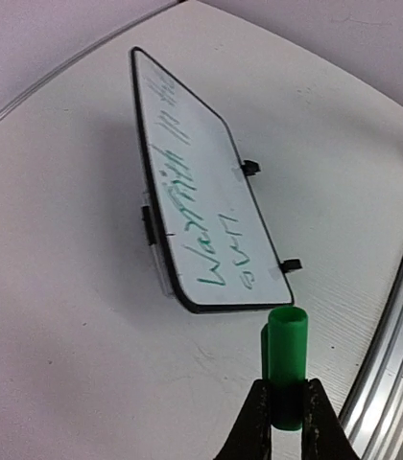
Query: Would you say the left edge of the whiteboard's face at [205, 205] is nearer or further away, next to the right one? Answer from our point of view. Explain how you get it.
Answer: Normal (right, down, forward): (0.77, -0.45, -0.45)
Result: Nearer.
